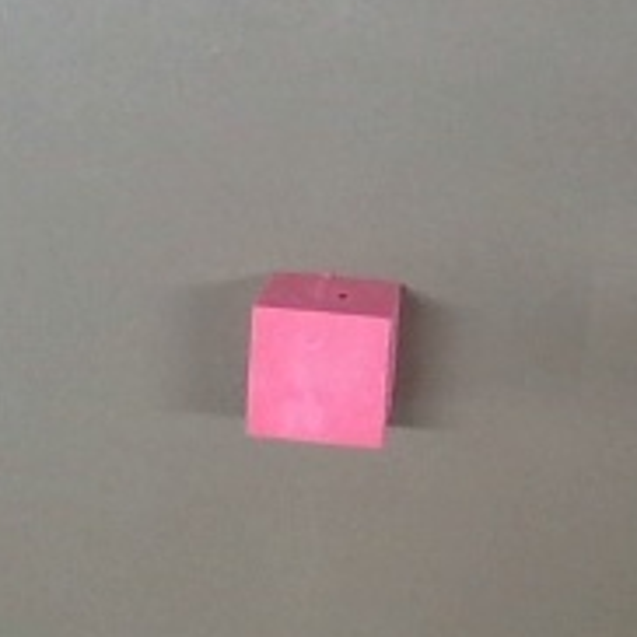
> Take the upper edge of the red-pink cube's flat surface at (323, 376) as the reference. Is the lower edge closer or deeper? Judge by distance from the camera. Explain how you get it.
Normal (right, down, forward): [-0.16, 0.26, -0.95]
Result: Deeper.
